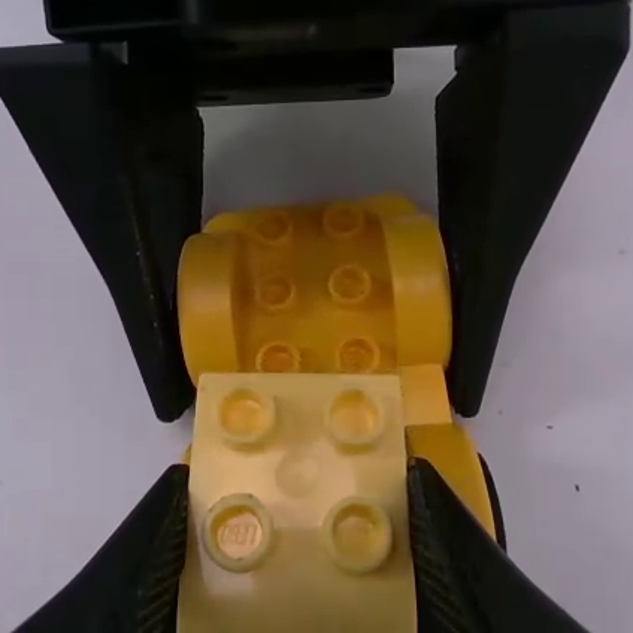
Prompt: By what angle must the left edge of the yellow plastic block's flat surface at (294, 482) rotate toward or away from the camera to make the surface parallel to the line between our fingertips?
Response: 0°

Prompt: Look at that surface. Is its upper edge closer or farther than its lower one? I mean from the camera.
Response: farther

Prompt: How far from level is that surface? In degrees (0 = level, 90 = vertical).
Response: 5°

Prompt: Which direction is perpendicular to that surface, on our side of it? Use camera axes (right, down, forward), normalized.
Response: [0.02, -0.41, -0.91]

